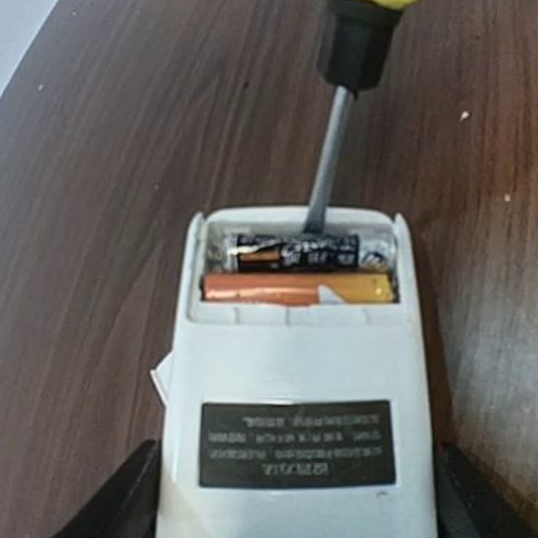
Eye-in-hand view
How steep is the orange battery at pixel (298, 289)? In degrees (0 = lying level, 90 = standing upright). 32 degrees
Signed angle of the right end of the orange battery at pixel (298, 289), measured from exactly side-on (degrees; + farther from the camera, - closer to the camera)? -1
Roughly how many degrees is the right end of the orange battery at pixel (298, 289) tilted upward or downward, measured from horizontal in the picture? Downward by 1 degree
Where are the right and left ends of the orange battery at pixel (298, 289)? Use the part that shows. (394, 289) and (203, 287)
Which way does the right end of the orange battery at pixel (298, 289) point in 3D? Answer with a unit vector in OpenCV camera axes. (1.00, 0.01, -0.08)
